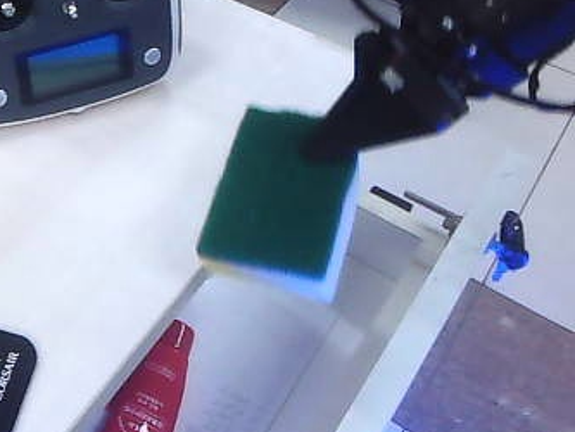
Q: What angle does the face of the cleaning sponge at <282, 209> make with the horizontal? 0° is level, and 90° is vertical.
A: 11°
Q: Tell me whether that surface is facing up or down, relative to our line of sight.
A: Up
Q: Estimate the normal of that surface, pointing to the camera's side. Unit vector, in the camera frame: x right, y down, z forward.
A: (-0.01, -0.52, -0.85)
